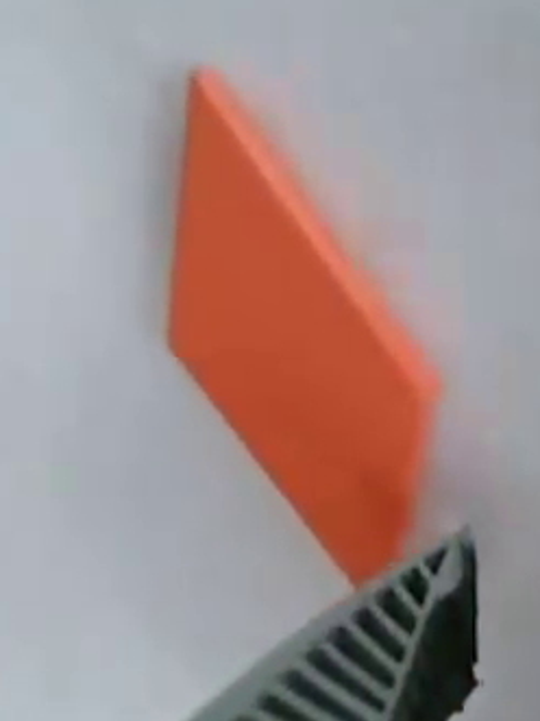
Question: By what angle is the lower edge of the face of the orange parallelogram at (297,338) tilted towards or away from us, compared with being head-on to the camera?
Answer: 20 degrees away

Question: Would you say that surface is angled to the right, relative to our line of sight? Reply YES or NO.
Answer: NO

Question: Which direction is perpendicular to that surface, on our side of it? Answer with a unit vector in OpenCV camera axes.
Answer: (-0.37, 0.34, -0.86)

